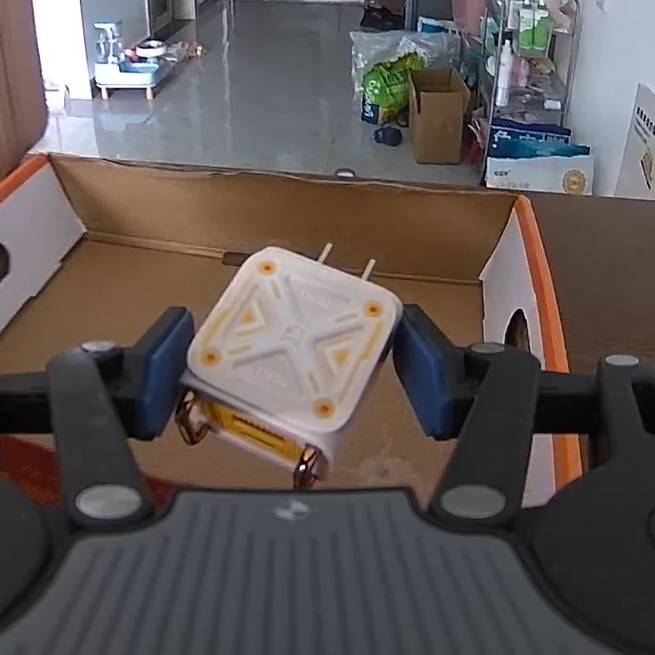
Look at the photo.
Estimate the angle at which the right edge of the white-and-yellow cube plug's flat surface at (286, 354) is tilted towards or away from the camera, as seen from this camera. 0°
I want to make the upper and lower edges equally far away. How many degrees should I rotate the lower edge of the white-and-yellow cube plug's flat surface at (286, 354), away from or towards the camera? turn it away from the camera by 28°
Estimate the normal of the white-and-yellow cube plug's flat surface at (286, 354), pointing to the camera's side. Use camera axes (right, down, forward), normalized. [0.05, -0.51, -0.86]
